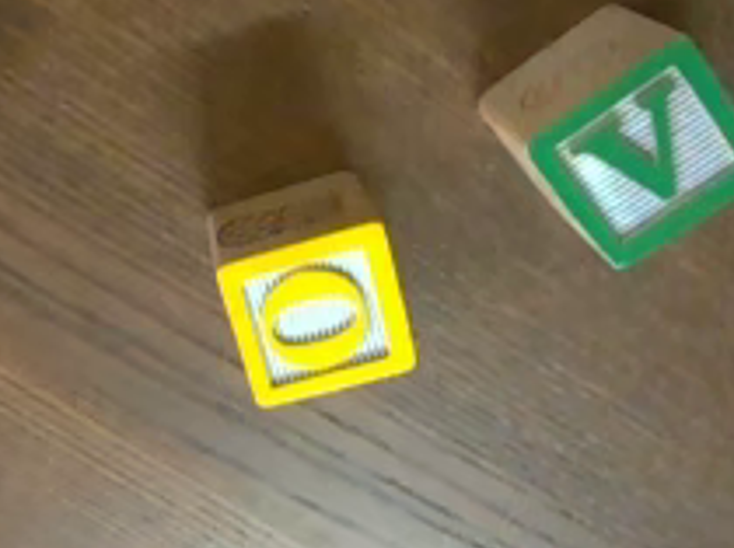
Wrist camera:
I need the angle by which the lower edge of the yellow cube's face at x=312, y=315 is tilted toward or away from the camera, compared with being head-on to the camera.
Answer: 24° away.
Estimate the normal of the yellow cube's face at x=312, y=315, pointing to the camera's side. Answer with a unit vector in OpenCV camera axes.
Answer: x=0.18, y=0.36, z=-0.91
